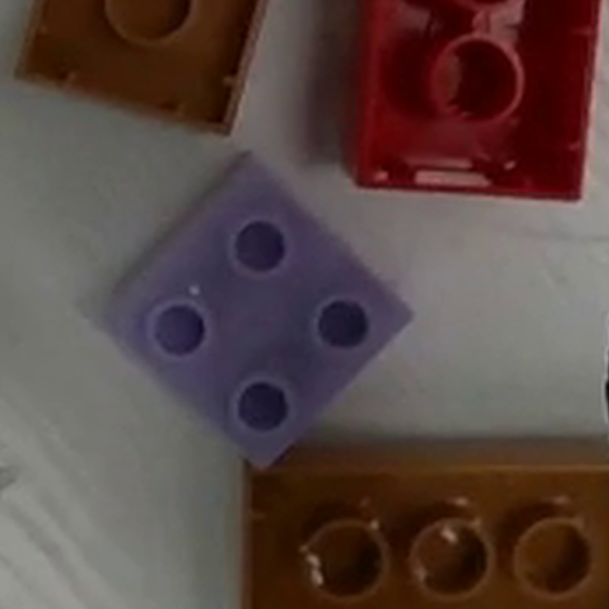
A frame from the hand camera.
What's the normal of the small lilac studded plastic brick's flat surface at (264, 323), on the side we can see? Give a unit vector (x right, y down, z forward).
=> [0.05, 0.16, -0.99]
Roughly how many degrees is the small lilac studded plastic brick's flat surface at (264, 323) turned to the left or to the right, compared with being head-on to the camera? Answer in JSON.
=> {"direction": "right", "degrees": 1}
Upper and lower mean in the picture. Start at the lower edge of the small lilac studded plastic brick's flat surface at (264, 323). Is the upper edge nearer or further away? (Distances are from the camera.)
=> nearer
